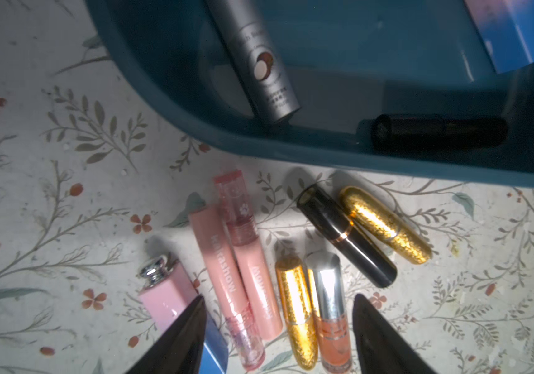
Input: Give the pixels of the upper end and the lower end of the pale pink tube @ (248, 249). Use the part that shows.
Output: (226, 173) and (274, 338)
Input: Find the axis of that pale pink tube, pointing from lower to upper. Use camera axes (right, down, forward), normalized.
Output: [-0.25, -0.95, -0.19]
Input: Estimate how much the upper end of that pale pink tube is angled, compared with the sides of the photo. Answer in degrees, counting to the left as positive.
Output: 16
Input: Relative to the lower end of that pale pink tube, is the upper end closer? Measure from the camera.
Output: Yes
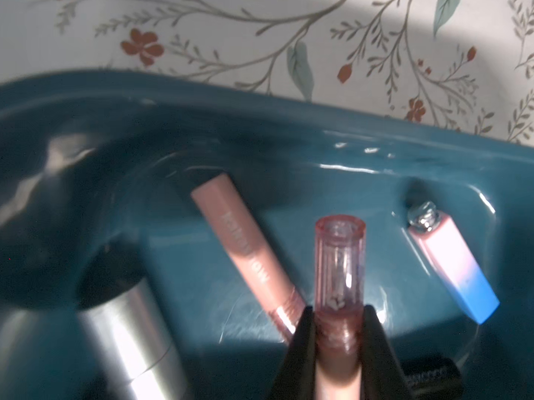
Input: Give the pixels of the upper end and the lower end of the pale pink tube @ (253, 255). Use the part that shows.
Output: (208, 180) and (300, 333)
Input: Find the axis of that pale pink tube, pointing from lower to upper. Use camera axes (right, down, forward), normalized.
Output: [-0.50, -0.85, -0.14]
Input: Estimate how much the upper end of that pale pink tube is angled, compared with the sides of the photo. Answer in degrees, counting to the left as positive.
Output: 31
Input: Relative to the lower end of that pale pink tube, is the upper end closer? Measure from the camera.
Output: Yes
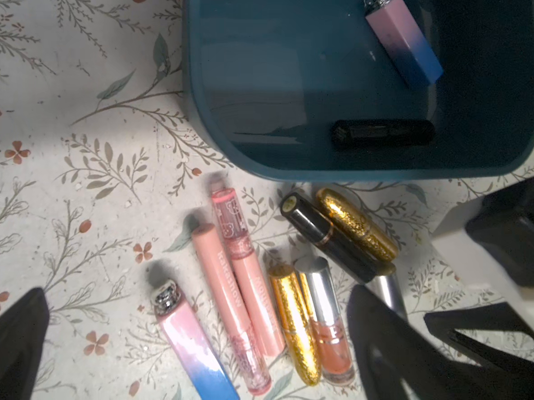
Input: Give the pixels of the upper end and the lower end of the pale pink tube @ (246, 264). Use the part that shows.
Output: (221, 189) and (276, 356)
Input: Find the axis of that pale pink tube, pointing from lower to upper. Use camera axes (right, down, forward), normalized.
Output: [-0.29, -0.90, -0.31]
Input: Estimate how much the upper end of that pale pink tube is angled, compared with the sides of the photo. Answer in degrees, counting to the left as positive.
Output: 18
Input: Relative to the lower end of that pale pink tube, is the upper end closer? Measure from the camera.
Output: Yes
